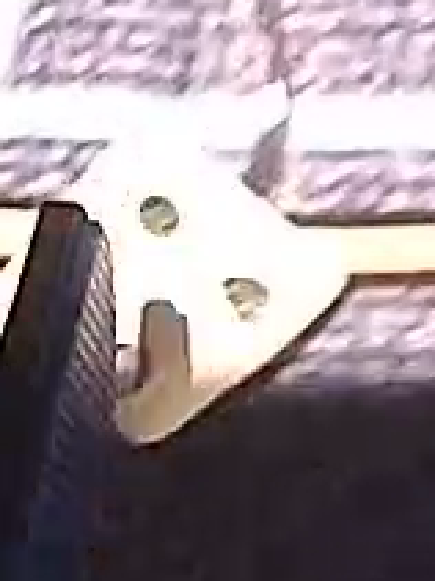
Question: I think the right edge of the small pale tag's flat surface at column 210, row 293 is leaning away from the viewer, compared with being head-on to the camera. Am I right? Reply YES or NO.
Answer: NO

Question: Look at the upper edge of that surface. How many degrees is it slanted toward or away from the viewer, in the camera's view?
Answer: Away by 9°

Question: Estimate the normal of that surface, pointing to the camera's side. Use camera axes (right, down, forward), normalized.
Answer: x=-0.19, y=-0.15, z=-0.97

